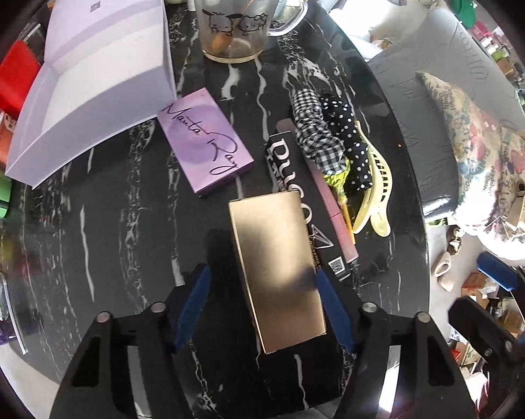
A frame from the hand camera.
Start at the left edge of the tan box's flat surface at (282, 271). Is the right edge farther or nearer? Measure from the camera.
farther
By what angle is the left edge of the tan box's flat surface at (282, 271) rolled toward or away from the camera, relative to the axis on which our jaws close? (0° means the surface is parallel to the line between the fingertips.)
toward by 8°
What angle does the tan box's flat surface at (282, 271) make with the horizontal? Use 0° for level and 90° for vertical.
1°
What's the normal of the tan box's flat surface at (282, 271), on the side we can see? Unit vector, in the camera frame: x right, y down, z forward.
(0.16, -0.17, -0.97)
